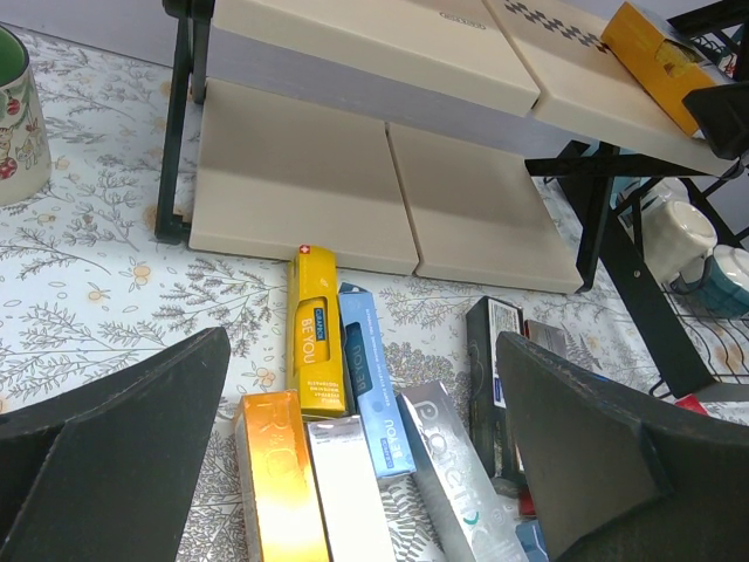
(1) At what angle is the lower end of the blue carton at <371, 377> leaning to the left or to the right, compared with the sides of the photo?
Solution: Right by 12°.
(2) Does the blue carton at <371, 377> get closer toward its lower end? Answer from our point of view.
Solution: Yes.
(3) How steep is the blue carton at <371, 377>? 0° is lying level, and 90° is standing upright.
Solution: 0°.
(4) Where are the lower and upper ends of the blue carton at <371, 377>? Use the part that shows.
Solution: <392, 479> and <351, 282>
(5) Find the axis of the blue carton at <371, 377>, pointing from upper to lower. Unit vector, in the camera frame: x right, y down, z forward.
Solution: (0.20, 0.82, -0.53)
